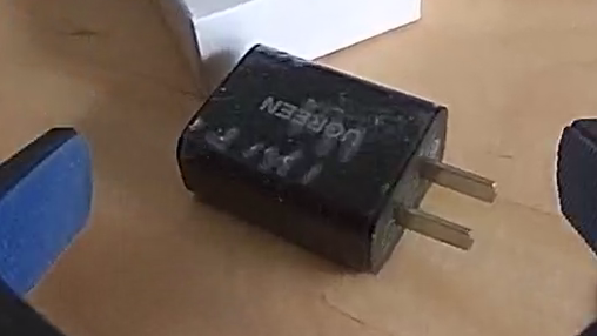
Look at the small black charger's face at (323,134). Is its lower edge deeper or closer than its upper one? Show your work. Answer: Normal (right, down, forward): [-0.08, -0.57, -0.82]
Result: Closer.
